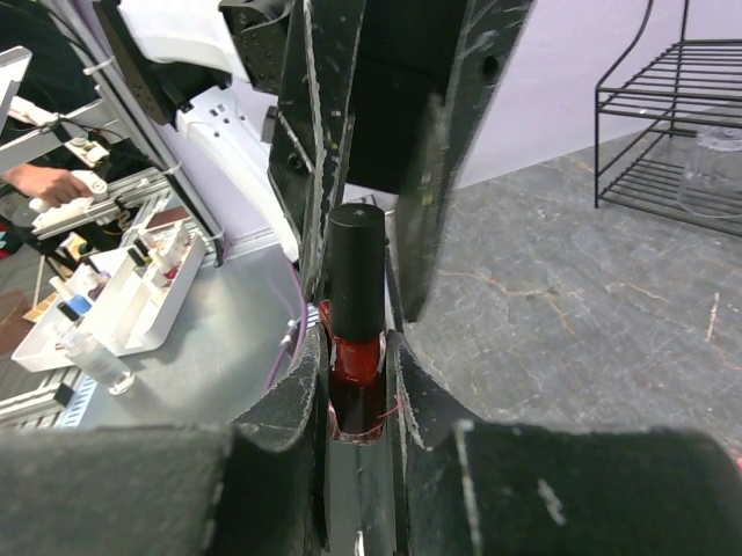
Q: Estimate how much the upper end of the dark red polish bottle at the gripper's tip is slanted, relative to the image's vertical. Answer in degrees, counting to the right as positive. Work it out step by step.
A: Ends: upper (353,204); lower (358,439)
Result: -1
